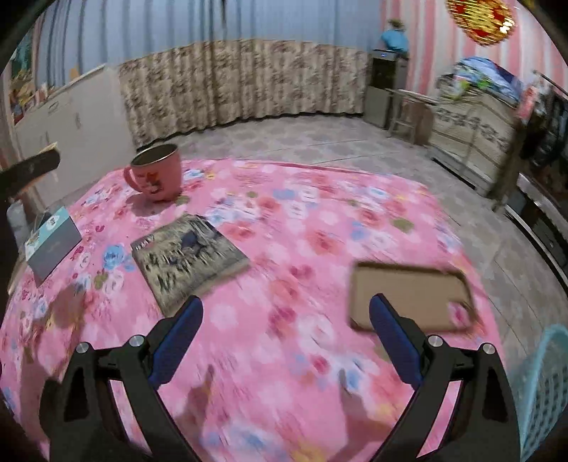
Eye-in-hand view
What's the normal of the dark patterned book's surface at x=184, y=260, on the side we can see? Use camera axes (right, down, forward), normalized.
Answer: (0.03, -0.71, -0.71)
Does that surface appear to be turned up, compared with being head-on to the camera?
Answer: yep
